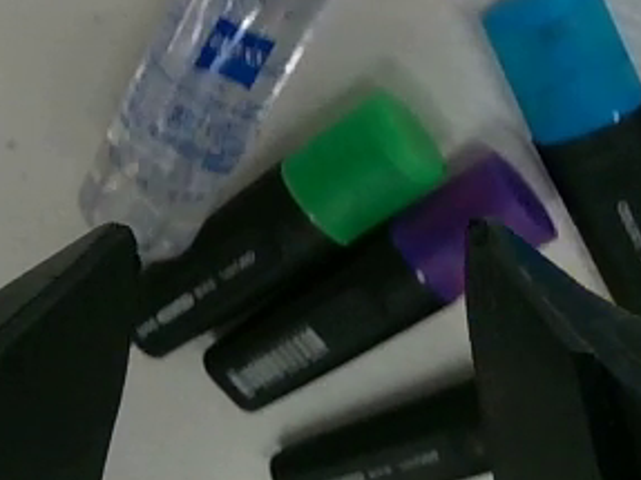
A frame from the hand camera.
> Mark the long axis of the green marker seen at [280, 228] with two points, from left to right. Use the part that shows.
[132, 335] and [423, 125]
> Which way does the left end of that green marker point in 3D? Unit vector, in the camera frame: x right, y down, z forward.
(-0.72, 0.49, 0.49)
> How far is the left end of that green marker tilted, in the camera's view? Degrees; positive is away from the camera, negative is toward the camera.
32
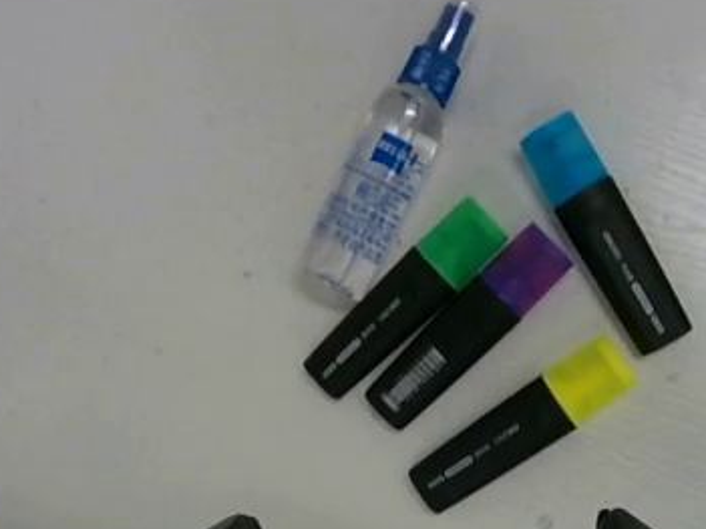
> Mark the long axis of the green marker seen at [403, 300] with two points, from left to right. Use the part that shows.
[318, 383] and [489, 217]
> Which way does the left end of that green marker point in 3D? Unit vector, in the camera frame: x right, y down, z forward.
(-0.71, 0.70, 0.13)
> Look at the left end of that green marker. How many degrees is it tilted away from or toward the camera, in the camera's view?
away by 7°
